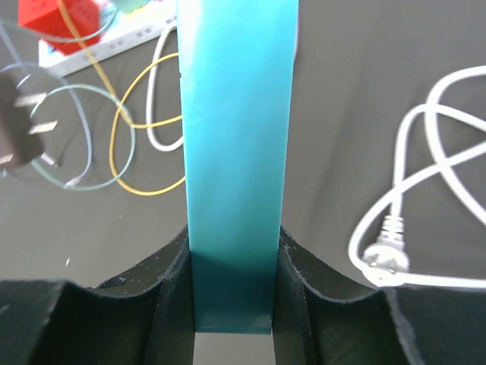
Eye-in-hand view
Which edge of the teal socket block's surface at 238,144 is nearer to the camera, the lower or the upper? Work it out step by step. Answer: Normal (right, down, forward): x=-0.02, y=0.36, z=-0.93
Result: Upper.
